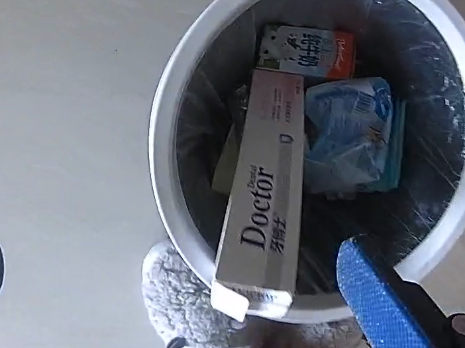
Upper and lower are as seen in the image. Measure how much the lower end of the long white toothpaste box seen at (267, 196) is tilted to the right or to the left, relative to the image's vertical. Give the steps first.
Ends: lower (249, 321); upper (278, 69)
Result: 7° left
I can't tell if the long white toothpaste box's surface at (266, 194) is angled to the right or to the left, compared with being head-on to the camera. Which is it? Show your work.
Normal (right, down, forward): [0.11, -0.64, -0.76]
Result: right
